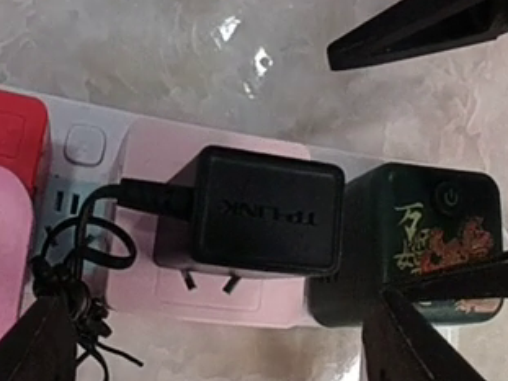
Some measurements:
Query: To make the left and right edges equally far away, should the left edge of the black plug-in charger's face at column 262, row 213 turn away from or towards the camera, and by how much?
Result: Turn it 19 degrees away from the camera.
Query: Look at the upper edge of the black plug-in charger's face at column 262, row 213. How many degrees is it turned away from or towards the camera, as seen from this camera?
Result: 6 degrees away.
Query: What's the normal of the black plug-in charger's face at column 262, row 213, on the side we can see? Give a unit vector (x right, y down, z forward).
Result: (0.31, -0.14, -0.94)
